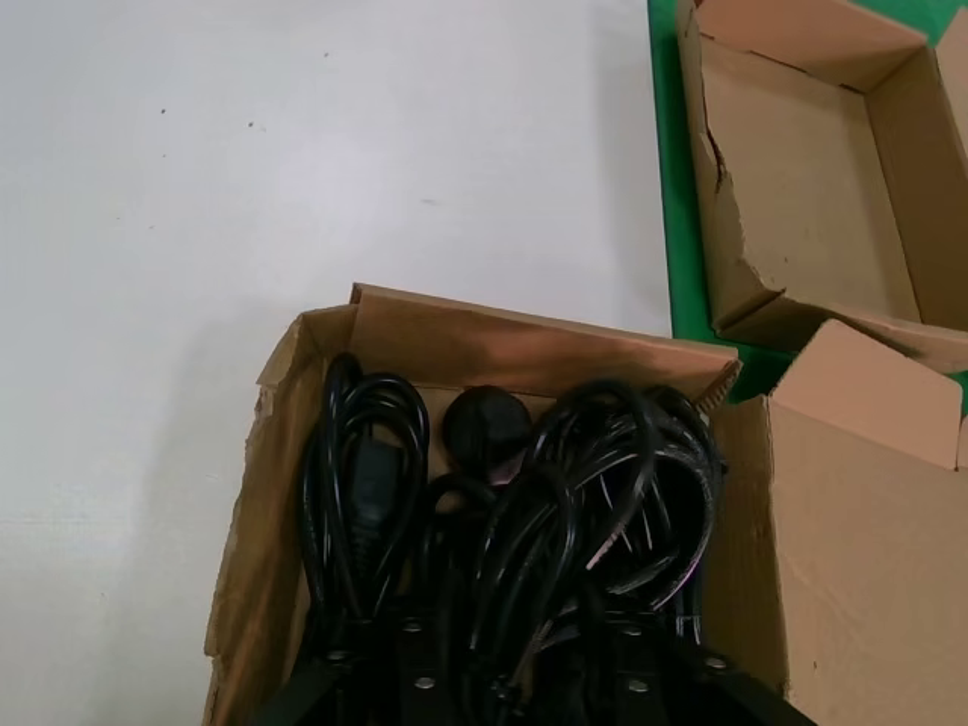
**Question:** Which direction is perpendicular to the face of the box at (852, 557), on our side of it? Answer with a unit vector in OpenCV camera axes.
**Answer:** x=0.48, y=-0.27, z=-0.84

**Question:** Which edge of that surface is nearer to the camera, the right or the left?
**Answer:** The left edge

